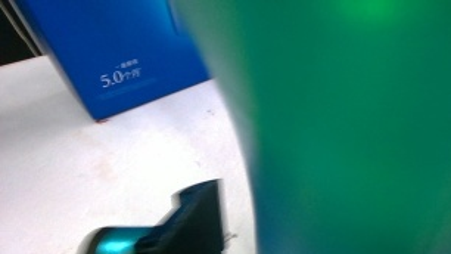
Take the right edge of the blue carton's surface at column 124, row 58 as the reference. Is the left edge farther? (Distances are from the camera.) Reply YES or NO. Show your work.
Normal (right, down, forward): [0.47, 0.41, -0.78]
Result: NO
